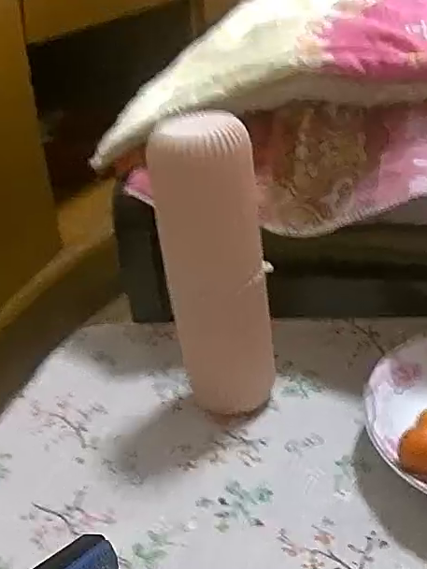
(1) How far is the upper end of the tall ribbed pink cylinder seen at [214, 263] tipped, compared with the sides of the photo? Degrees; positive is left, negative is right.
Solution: 8
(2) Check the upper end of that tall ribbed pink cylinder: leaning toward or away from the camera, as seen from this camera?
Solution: Toward
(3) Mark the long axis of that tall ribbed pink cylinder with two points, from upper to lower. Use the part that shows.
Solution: [194, 113] and [238, 413]
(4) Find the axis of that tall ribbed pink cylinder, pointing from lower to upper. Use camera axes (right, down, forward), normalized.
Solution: x=-0.14, y=-0.87, z=-0.47
